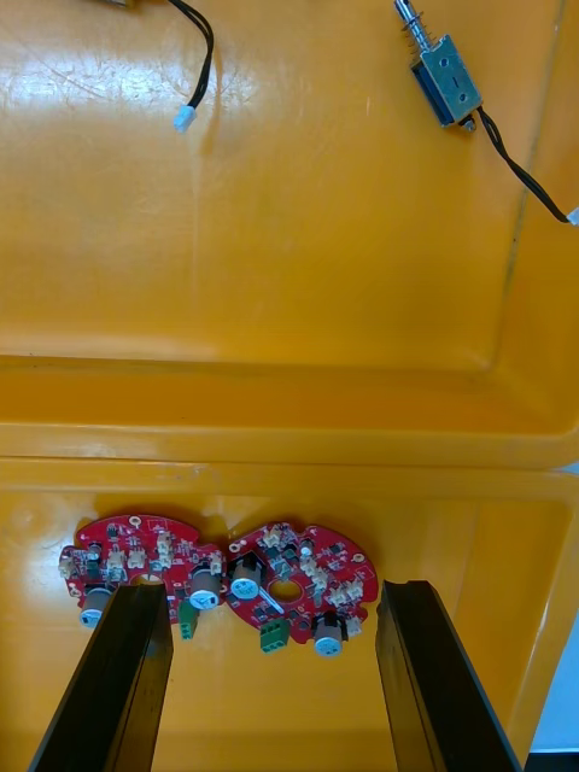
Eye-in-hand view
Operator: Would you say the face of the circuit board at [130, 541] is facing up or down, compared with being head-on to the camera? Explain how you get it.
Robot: Normal (right, down, forward): [0.07, 0.46, -0.89]
Result: Down.
